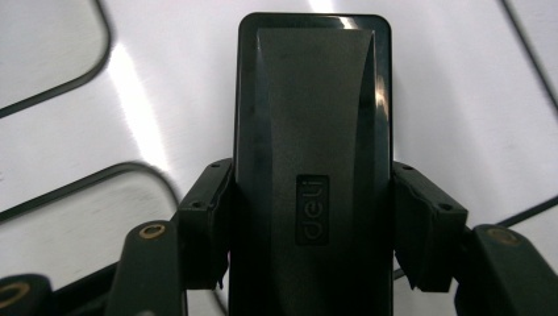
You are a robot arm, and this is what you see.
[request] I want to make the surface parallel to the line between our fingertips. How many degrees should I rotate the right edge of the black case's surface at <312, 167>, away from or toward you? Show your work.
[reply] Normal (right, down, forward): [-0.02, -0.12, -0.99]
Line between the fingertips: [1.00, 0.01, 0.01]
Result: turn it 2° away from me
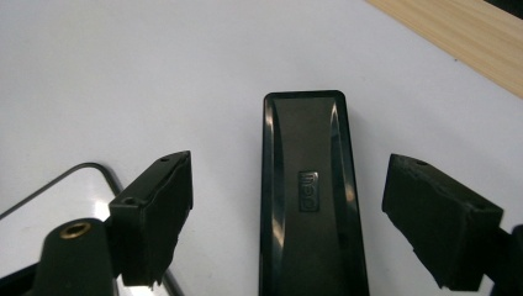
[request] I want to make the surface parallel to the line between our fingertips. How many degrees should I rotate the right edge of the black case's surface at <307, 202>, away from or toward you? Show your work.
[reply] Normal (right, down, forward): [-0.11, -0.41, -0.91]
Line between the fingertips: [1.00, 0.01, 0.01]
Result: turn it 7° away from me
